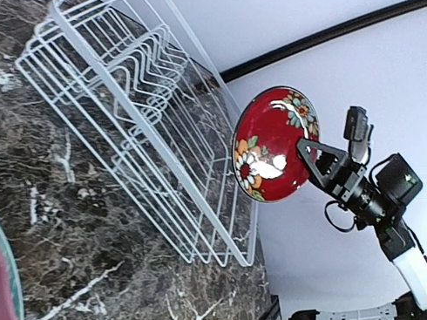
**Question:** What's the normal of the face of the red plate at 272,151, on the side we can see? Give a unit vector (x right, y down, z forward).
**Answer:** (0.42, 0.19, -0.89)

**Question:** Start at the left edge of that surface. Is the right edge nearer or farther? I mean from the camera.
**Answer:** farther

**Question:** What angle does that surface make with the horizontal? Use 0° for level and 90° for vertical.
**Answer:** 50°

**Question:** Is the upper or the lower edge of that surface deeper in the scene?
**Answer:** the lower edge

